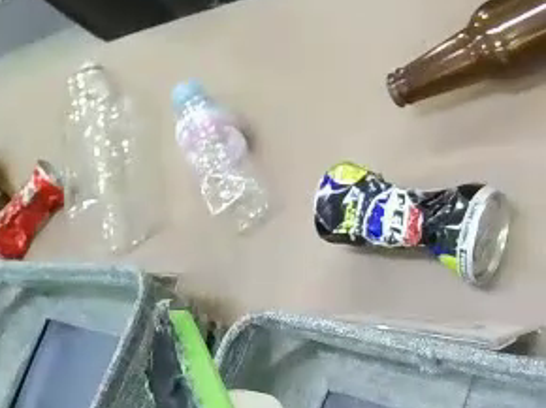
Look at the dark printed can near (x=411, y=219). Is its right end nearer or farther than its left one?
Nearer

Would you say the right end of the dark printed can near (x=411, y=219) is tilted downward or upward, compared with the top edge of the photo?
Downward

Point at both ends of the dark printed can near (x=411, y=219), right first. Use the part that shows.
(x=506, y=241) and (x=315, y=199)

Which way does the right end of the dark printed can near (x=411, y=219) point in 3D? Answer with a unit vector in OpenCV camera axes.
x=0.71, y=0.16, z=-0.69

